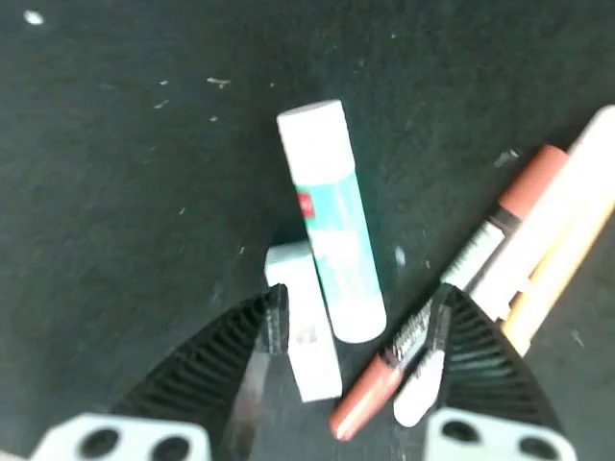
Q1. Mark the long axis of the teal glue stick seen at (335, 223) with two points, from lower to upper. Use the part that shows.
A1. (365, 341) and (306, 105)

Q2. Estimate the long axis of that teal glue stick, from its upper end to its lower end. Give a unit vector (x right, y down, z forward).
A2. (0.25, 0.91, 0.34)

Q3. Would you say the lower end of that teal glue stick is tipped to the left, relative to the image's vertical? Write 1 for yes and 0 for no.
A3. 0

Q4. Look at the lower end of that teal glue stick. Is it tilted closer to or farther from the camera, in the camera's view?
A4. farther

